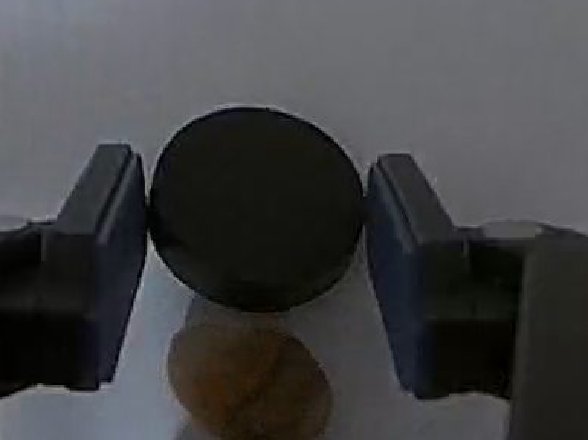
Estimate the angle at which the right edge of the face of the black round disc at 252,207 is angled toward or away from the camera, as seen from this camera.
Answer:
3 degrees toward
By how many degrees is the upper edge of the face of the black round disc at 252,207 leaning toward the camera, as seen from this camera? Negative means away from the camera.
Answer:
-31
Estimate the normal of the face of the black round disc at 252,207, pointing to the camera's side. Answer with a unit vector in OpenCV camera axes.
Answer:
x=-0.02, y=-0.51, z=-0.86
